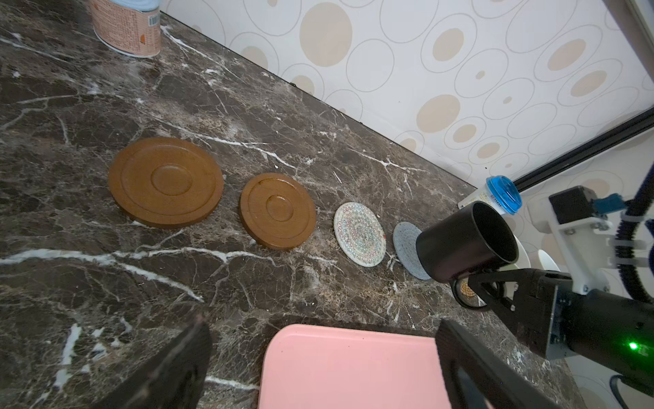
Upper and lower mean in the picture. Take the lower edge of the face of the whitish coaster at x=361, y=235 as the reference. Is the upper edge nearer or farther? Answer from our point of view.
farther
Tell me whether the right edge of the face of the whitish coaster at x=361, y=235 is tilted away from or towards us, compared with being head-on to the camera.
away from us
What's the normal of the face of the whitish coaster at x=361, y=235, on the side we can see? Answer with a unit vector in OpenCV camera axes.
x=0.51, y=-0.48, z=-0.71
